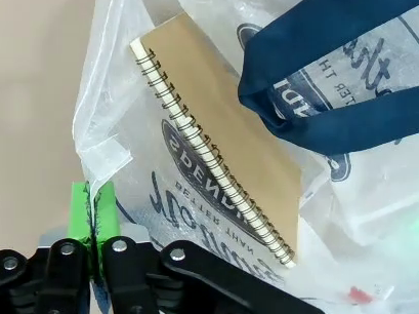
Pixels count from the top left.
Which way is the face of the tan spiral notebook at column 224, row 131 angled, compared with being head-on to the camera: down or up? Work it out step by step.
Normal (right, down, forward): (0.61, -0.09, -0.78)
Result: up

